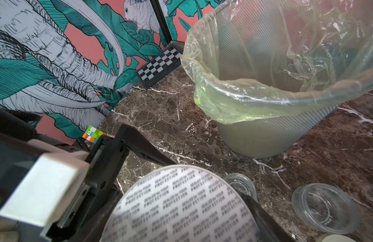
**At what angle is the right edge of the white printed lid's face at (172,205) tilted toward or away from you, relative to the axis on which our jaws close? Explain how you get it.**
Normal (right, down, forward): [0.00, -0.59, -0.81]
Line between the fingertips: [1.00, 0.01, 0.04]
Result: 2° toward me

